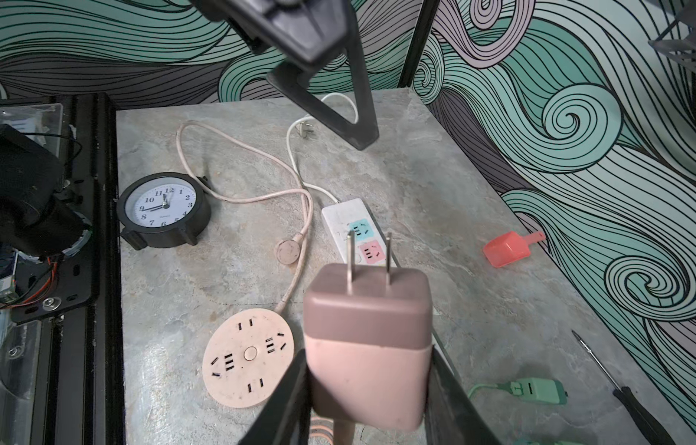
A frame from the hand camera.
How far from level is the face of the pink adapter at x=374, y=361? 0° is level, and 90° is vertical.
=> 49 degrees.
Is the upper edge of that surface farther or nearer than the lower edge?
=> Nearer.
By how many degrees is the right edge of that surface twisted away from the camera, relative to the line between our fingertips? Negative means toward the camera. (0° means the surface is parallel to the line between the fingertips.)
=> -7
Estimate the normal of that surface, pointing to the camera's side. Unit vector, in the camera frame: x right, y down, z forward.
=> (-0.18, 0.21, -0.96)
